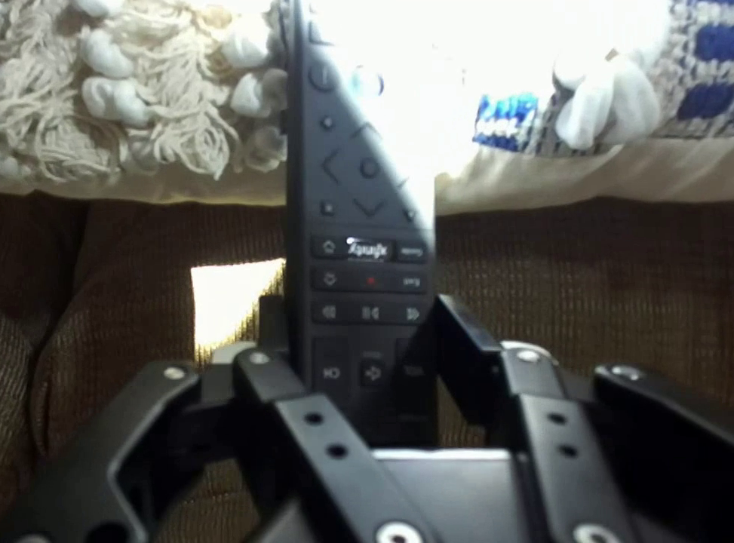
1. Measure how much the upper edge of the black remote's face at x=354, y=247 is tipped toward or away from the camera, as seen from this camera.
8° away
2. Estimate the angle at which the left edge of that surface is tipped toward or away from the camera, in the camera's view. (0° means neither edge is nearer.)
20° toward
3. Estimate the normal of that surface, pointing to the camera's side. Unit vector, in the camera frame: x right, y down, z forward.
(0.36, -0.09, -0.93)
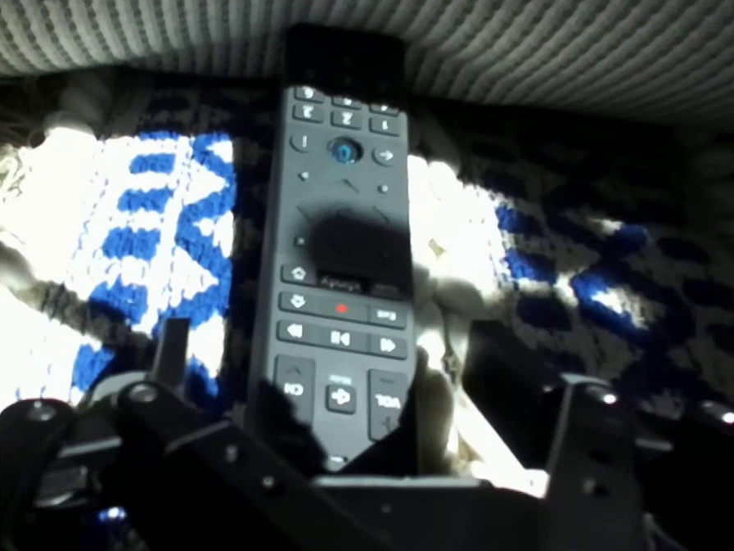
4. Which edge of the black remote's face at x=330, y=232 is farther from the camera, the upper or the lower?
upper
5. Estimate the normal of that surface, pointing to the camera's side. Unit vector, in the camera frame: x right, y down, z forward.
(0.30, -0.45, -0.84)
